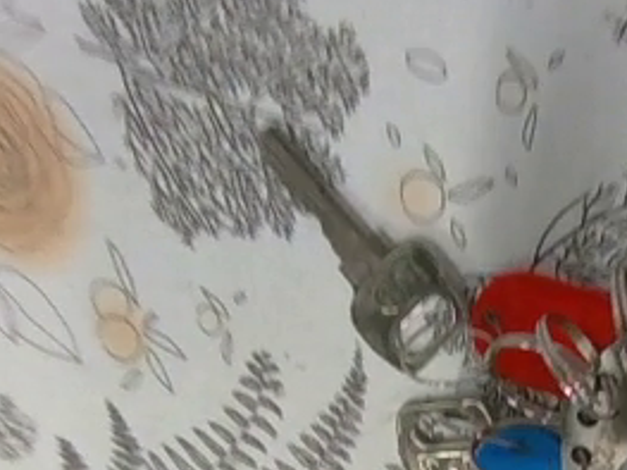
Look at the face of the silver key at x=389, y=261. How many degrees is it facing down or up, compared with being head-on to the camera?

Down by 9 degrees

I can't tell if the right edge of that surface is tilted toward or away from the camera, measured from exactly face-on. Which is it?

Toward

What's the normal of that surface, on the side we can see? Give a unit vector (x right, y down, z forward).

(-0.51, 0.12, -0.85)

